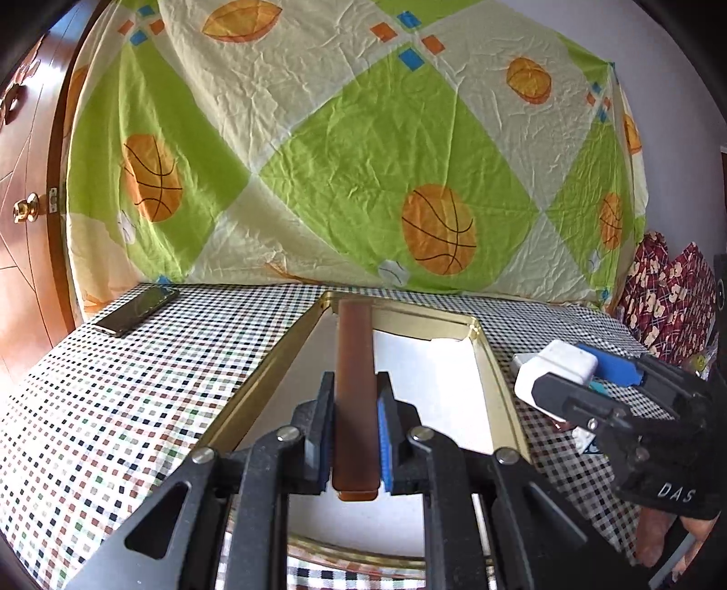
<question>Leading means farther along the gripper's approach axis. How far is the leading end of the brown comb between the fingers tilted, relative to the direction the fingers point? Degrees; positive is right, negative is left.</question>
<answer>-1</answer>
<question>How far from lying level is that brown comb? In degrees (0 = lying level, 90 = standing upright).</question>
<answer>22 degrees.</answer>
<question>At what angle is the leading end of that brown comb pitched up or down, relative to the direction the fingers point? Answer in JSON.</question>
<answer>{"direction": "up", "degrees": 31}</answer>
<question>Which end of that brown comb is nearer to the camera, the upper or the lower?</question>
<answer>Lower.</answer>
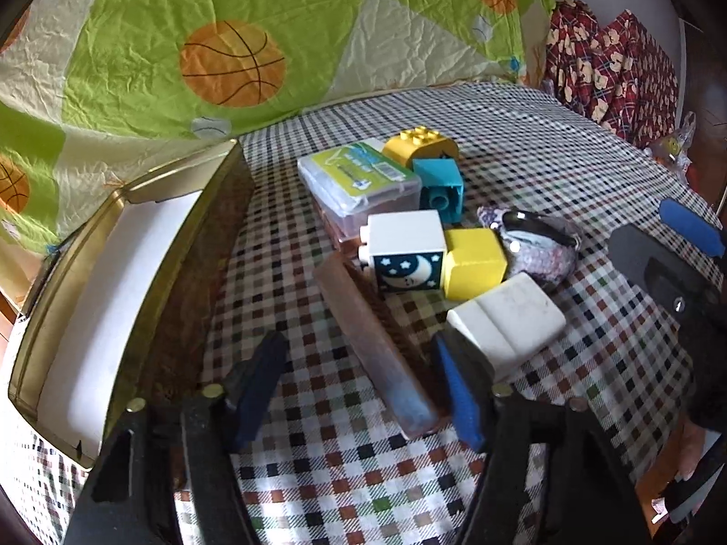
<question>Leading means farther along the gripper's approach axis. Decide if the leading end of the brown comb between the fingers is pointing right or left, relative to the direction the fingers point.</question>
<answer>Left.</answer>
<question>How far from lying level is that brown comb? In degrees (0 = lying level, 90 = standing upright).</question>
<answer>0 degrees.</answer>
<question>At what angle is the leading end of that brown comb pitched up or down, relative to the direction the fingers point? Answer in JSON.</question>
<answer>{"direction": "up", "degrees": 27}</answer>
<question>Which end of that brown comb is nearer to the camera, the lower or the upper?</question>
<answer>Lower.</answer>
